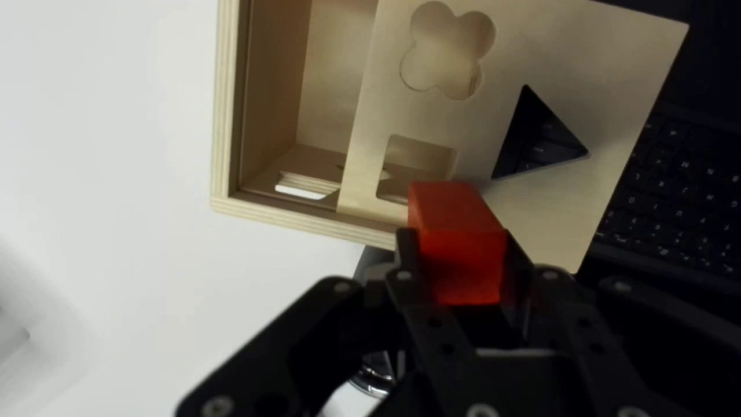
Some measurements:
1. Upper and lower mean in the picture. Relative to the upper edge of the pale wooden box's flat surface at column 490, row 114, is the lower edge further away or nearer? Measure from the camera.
Further away.
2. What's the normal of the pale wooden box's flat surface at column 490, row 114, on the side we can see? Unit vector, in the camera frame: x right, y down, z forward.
x=-0.14, y=0.36, z=-0.92
